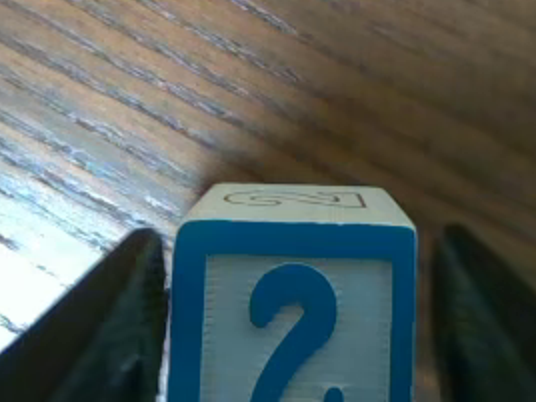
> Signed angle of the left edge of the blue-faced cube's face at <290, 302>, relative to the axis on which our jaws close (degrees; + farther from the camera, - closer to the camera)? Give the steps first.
Normal (right, down, forward): (-0.02, 0.15, -0.99)
Line between the fingertips: (1.00, 0.01, -0.04)
Result: -1
